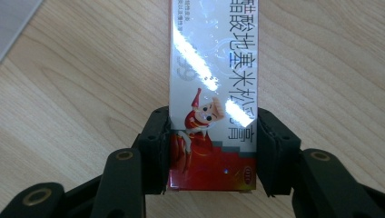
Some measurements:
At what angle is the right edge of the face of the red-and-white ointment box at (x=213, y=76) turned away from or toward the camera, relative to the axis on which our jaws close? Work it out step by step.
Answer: Normal (right, down, forward): (-0.05, 0.03, -1.00)
Line between the fingertips: (1.00, 0.01, 0.01)
Result: 4° toward the camera
